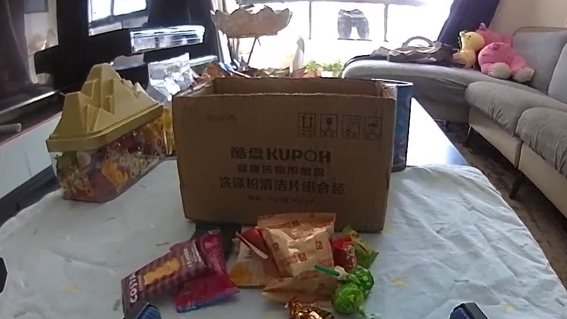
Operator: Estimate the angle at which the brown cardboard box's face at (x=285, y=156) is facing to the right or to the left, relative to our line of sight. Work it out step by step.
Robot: Normal (right, down, forward): (-0.17, 0.36, -0.92)
Result: 10° to the left
